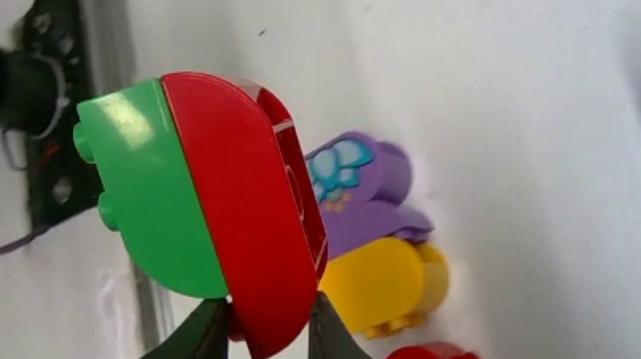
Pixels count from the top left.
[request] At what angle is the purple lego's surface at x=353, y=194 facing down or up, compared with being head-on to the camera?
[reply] Up by 8°.
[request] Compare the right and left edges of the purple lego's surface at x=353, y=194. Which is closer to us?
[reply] Right.
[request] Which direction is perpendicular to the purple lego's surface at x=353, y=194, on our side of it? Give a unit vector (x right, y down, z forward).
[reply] [-0.56, -0.13, -0.82]
